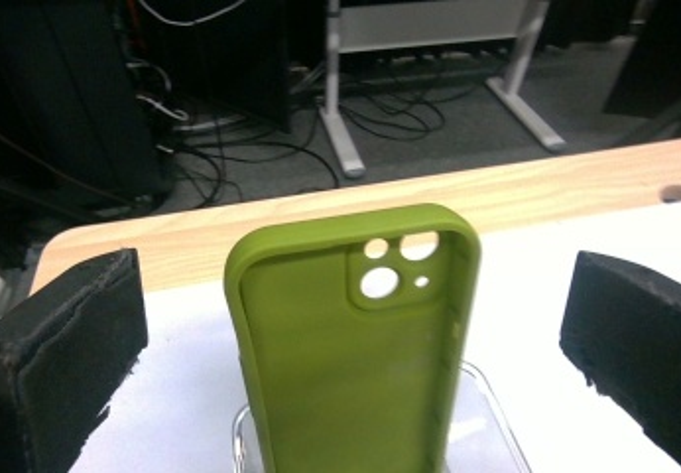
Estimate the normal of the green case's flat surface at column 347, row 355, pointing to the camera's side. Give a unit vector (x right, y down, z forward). x=0.21, y=0.47, z=-0.86
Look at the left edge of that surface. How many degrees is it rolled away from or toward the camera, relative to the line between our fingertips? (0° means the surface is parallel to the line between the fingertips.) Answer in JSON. {"direction": "toward", "degrees": 9}
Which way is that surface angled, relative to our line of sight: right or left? right
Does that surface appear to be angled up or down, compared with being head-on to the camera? down
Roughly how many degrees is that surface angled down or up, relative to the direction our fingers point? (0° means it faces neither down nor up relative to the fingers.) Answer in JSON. {"direction": "down", "degrees": 11}
